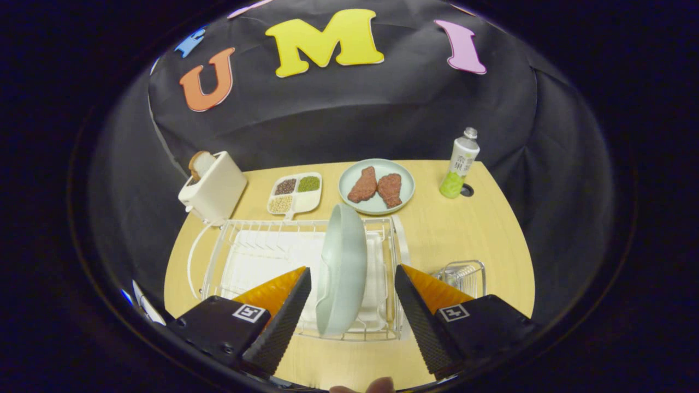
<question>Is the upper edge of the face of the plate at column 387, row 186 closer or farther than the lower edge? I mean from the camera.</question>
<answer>farther</answer>
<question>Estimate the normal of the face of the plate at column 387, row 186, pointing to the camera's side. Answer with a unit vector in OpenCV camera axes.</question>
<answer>[-0.13, -0.68, -0.72]</answer>
